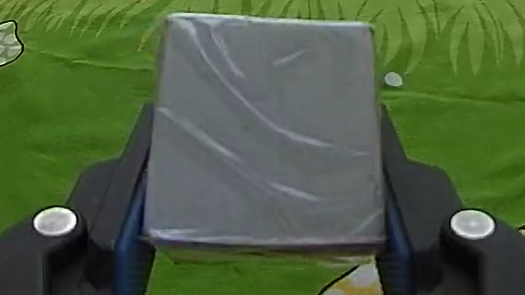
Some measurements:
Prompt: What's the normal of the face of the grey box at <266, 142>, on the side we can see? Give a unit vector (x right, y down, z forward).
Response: [0.01, -0.29, -0.96]

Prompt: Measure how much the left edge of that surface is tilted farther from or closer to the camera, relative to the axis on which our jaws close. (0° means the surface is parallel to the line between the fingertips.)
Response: closer by 1 degree

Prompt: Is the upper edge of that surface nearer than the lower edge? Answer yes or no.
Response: no

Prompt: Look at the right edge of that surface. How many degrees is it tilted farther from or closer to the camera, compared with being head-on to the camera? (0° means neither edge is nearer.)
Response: farther by 1 degree

